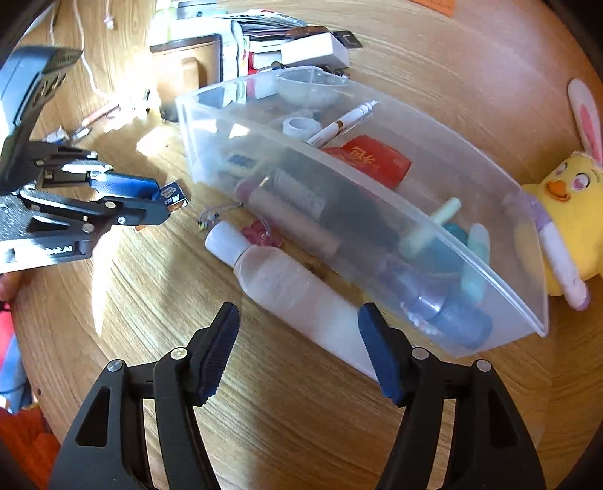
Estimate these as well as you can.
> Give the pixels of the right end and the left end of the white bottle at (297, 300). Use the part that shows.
(385, 367) and (212, 228)
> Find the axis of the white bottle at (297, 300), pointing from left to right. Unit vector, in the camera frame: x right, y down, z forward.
(0.78, 0.61, -0.16)
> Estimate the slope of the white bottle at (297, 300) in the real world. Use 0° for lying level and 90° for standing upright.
6°.
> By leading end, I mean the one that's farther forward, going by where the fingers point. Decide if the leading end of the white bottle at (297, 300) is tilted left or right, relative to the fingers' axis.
Left.
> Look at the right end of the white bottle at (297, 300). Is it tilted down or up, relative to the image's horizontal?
Down.
